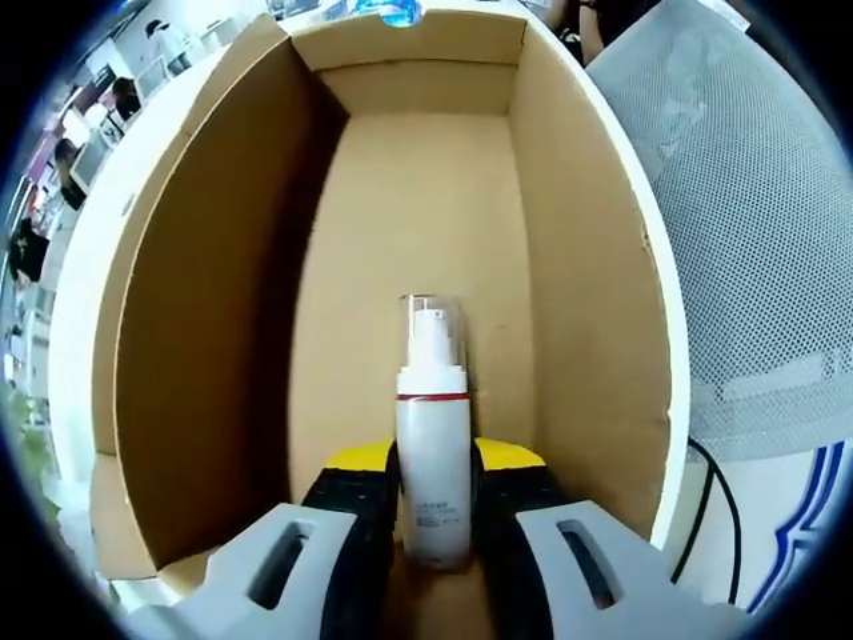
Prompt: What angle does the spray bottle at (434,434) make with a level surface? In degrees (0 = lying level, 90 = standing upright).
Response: 11 degrees.

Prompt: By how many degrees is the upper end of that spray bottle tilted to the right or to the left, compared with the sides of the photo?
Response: 2 degrees left.

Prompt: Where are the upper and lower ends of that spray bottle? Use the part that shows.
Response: (430,294) and (438,570)

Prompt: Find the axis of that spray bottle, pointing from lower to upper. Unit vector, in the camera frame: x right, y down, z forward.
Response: [-0.01, -0.91, 0.40]

